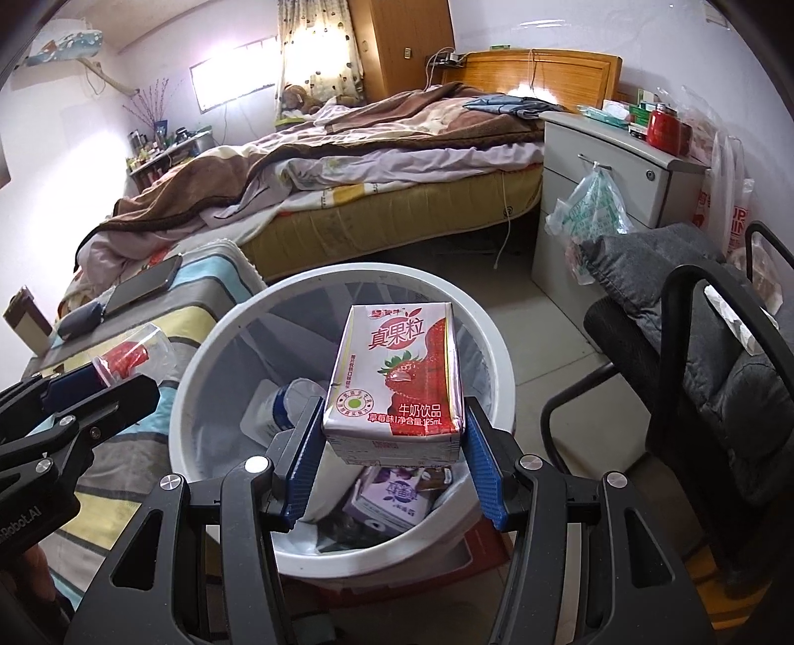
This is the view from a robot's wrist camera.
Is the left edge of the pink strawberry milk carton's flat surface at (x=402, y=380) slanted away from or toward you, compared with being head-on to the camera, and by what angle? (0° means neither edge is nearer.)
Away by 7°
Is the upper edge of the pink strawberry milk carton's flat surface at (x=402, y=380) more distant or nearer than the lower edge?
More distant
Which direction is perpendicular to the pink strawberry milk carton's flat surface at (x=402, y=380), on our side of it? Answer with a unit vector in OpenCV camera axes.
[-0.11, -0.69, -0.71]
